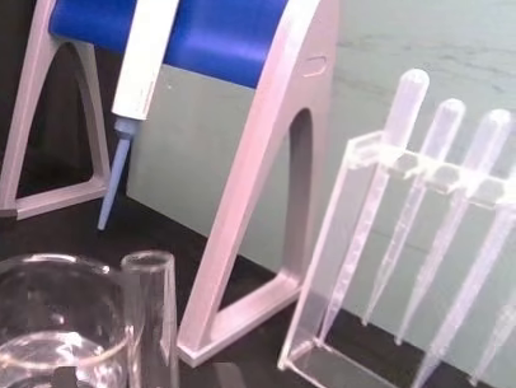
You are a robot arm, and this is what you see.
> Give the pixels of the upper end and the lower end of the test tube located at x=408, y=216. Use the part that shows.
x=456, y=99 and x=363, y=323
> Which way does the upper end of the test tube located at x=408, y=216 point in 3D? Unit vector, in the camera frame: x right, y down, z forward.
[0.21, -0.91, -0.37]
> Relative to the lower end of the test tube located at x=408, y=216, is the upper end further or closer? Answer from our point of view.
closer
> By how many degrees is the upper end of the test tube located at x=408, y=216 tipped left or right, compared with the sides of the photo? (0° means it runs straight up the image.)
22 deg right
